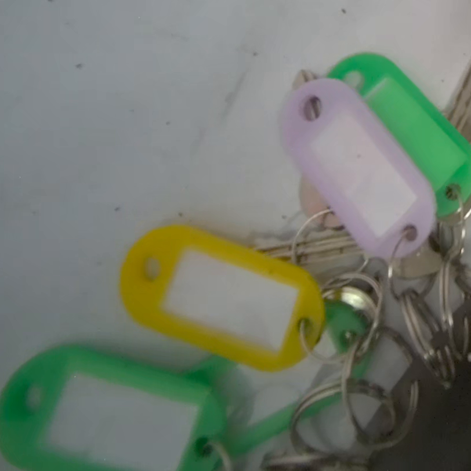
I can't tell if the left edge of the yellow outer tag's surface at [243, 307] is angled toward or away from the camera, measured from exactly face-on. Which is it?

away

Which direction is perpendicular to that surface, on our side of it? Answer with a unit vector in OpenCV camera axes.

(-0.42, 0.02, -0.91)

